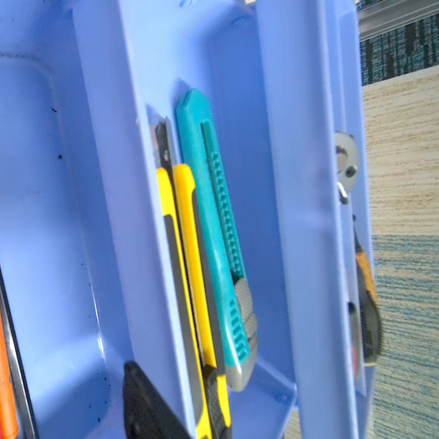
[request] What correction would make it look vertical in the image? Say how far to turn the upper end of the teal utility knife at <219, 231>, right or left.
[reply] Turn it right by 12°
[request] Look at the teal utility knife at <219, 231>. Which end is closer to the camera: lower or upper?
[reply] Upper
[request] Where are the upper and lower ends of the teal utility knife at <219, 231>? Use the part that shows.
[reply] <189, 90> and <252, 392>
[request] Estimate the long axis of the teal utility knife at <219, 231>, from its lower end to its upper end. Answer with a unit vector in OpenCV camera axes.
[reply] [-0.18, -0.95, -0.24]
